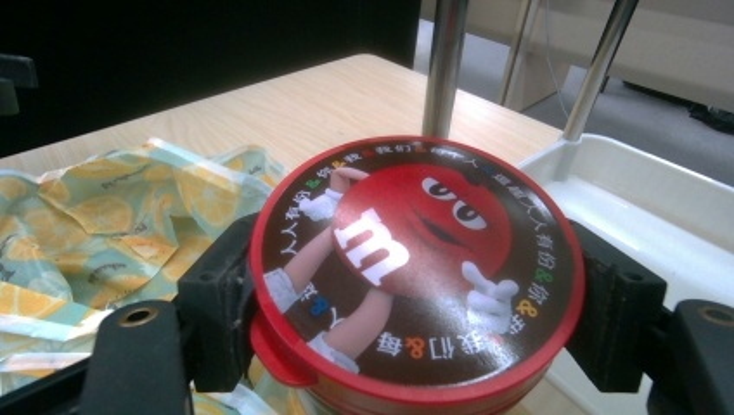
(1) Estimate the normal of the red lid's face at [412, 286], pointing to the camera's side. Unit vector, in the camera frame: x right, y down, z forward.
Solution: (0.04, -0.66, -0.75)
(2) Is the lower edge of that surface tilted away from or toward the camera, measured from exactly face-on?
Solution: Toward the camera.
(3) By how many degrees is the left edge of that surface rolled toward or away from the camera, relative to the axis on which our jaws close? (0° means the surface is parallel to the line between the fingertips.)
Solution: 2 degrees toward the camera.
